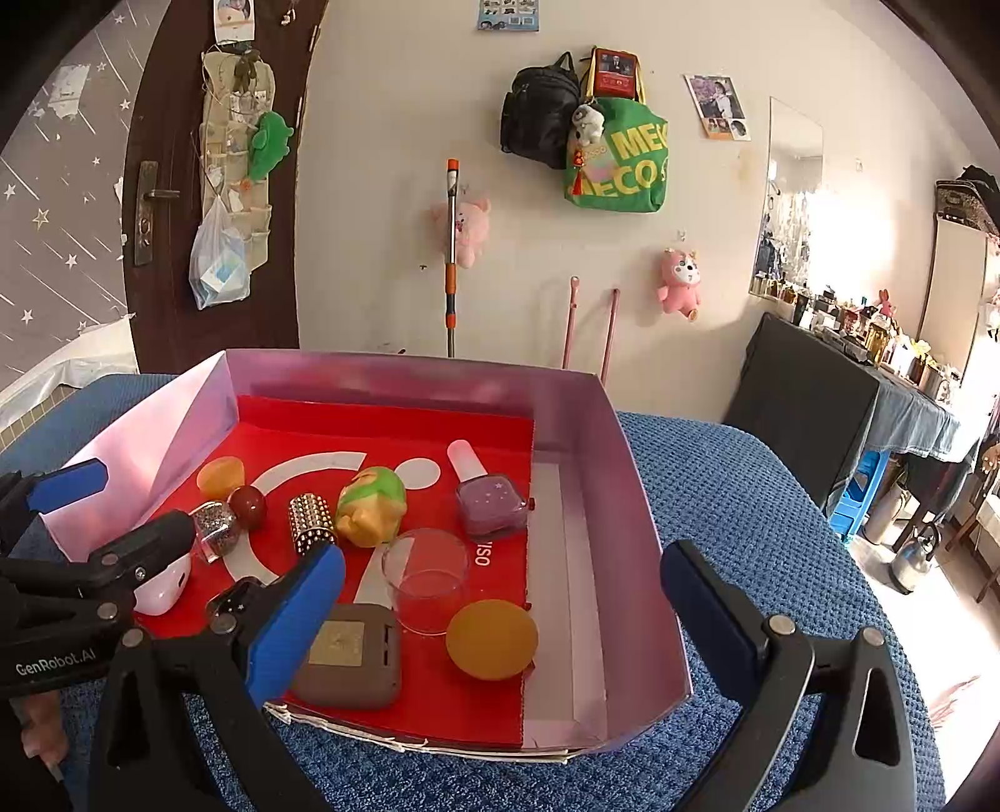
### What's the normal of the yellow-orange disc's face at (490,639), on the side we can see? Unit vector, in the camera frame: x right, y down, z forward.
x=0.01, y=-0.83, z=-0.55

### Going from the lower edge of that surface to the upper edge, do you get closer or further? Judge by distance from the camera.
further

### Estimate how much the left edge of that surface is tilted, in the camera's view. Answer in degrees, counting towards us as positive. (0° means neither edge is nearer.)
0

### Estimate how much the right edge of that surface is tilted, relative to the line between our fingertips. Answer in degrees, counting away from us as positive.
1

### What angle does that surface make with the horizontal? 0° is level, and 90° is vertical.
8°

